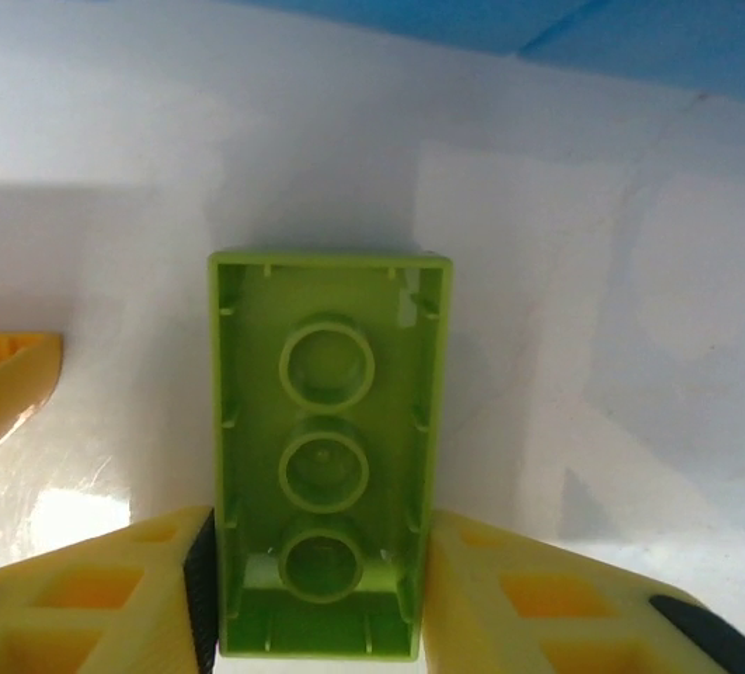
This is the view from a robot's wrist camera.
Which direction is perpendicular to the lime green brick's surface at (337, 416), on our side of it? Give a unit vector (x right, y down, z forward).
[0.09, 0.24, -0.97]
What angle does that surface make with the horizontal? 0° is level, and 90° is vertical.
2 degrees
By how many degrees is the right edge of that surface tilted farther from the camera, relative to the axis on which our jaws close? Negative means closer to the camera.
-1
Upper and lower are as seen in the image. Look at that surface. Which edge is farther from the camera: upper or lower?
The lower edge
